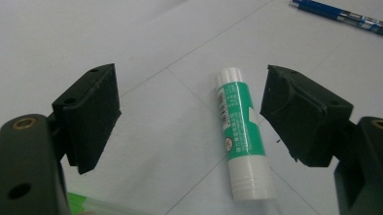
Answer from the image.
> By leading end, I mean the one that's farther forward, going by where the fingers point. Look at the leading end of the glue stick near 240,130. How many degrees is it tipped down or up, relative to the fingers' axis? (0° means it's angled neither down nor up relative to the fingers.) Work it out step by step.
Ends: upper 228,68; lower 254,200
Axis, lower to upper (right, down, forward): x=-0.07, y=-0.89, z=0.46
Fingers: x=-0.07, y=-0.34, z=0.94
Result: Up by 43 degrees.
